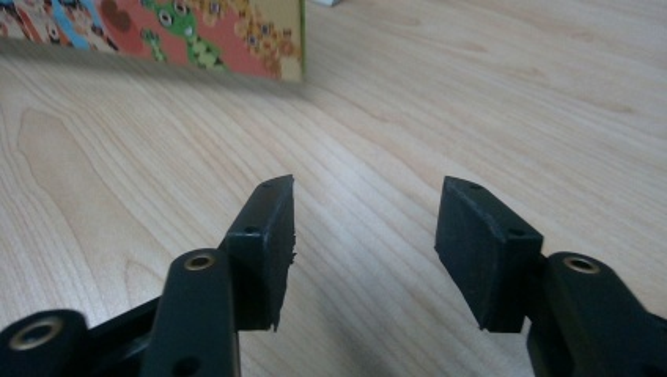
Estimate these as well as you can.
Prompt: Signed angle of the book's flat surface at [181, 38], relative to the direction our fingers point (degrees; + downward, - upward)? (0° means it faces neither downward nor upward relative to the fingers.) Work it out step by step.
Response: Normal (right, down, forward): [-0.20, 0.61, -0.76]
Fingers: [-0.01, -0.31, 0.95]
Result: 21

